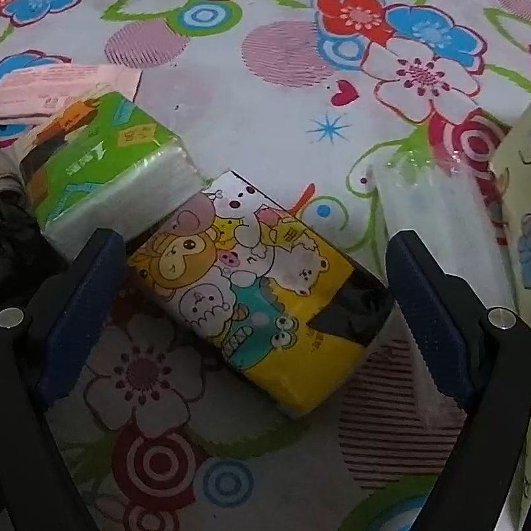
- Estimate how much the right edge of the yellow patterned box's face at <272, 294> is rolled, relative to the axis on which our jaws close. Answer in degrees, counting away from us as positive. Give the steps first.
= Normal (right, down, forward): x=0.04, y=-0.42, z=-0.91
Line between the fingertips: x=1.00, y=0.00, z=0.03
Result: 1
